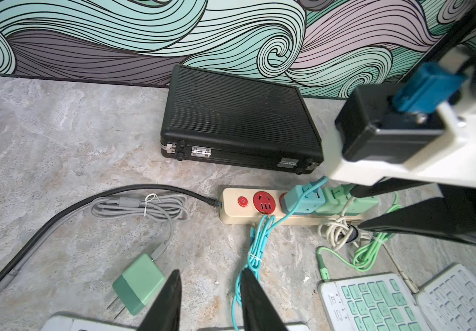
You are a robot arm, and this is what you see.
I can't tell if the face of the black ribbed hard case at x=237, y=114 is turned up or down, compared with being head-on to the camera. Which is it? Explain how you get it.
Normal (right, down, forward): (0.28, -0.58, -0.76)
Result: Up.
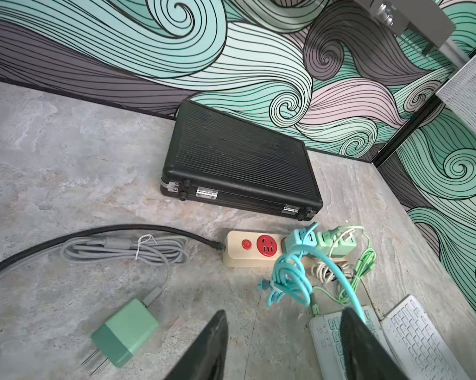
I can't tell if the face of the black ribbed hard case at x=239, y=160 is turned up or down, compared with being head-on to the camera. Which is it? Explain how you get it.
Normal (right, down, forward): (0.30, -0.62, -0.73)
Result: Up.
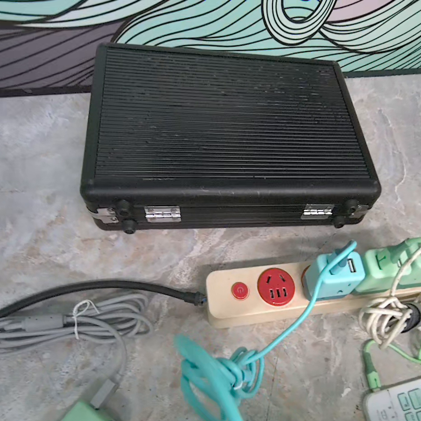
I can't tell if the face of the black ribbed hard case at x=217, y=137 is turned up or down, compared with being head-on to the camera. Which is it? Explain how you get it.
Normal (right, down, forward): (0.01, -0.58, -0.81)
Result: Up.
